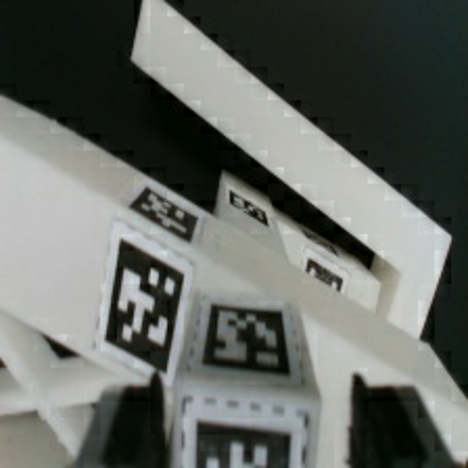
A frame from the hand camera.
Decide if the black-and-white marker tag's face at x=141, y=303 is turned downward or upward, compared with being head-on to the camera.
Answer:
downward
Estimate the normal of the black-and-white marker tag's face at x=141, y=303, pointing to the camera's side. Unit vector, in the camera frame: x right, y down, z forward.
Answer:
[-0.04, 0.25, -0.97]
